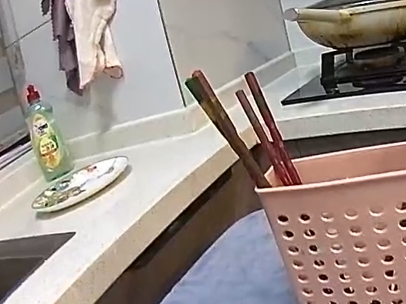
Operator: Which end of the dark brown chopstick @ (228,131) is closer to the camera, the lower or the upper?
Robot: Upper.
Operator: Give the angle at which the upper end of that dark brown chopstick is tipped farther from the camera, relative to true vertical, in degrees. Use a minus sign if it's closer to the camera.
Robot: 1
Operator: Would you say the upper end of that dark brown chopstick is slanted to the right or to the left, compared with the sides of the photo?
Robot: Left.
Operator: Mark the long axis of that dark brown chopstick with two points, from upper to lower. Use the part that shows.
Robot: (190,73) and (266,189)
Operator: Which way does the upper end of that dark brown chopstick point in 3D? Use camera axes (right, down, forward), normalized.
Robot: (-0.57, -0.80, -0.19)
